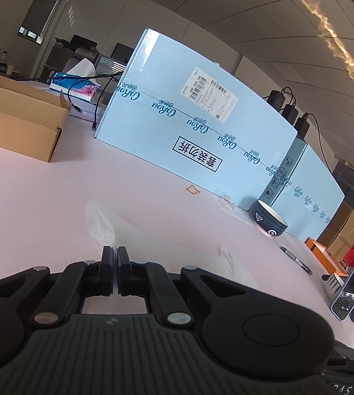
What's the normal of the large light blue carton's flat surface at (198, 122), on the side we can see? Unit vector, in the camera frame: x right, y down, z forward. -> x=0.21, y=0.48, z=-0.85
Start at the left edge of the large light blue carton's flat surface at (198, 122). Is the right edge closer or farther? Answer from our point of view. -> farther
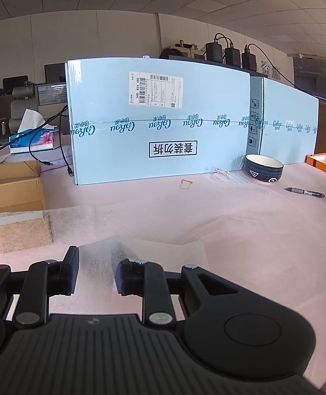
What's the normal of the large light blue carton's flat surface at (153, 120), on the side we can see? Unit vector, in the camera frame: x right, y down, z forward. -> x=0.37, y=0.43, z=-0.82
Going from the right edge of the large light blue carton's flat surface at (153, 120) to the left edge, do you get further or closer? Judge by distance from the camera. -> closer
